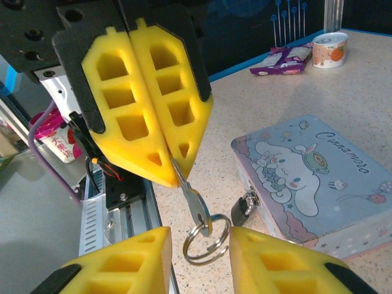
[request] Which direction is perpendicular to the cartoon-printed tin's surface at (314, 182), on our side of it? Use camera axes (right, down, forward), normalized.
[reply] (-0.27, -0.76, -0.59)
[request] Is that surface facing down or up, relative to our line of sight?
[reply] up
